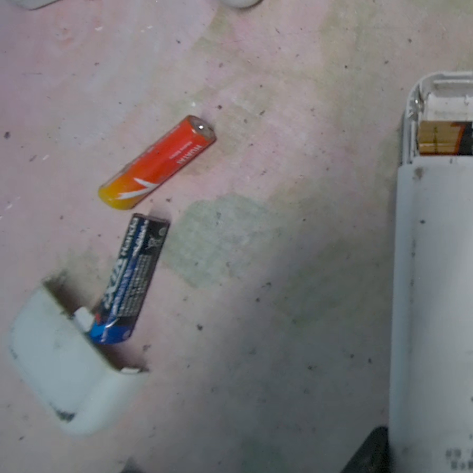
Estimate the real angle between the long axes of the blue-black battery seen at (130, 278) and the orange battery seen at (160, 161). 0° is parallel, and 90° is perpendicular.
39°
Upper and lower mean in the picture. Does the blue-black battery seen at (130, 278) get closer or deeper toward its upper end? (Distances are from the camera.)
closer
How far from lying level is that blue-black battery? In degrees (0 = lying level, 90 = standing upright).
0°
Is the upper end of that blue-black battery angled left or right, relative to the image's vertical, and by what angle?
19° right
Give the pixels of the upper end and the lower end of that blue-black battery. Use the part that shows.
(151, 217) and (108, 344)
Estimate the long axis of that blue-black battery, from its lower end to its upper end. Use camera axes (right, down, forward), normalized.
[0.27, -0.95, -0.12]
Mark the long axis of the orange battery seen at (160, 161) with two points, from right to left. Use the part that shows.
(207, 123) and (108, 204)
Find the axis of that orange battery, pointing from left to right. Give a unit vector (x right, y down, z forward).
[0.63, -0.56, -0.53]
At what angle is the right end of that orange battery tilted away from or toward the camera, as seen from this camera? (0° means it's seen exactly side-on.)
32° toward the camera
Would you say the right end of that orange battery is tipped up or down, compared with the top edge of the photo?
up
